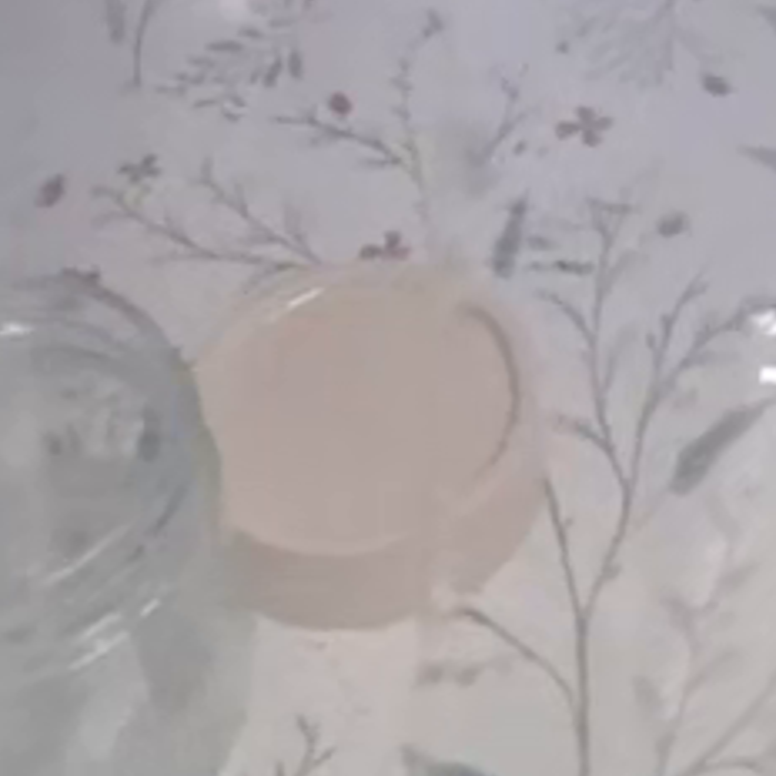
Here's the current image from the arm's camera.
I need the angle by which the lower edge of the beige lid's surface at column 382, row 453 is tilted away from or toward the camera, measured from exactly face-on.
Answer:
away from the camera by 8 degrees
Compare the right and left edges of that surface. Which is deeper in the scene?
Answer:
the right edge
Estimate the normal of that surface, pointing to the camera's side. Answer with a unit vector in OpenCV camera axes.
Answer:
(0.16, 0.10, -0.98)
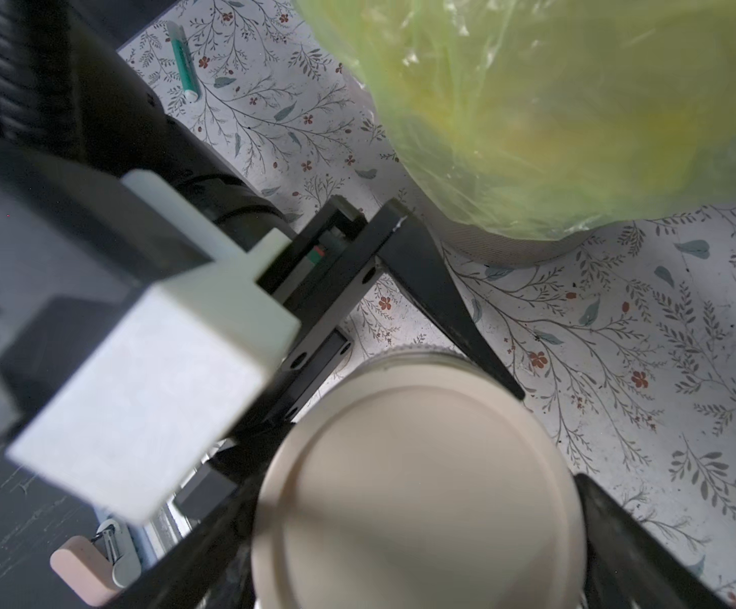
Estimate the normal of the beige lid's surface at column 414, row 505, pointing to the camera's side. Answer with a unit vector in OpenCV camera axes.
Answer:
(-0.17, -0.02, -0.98)
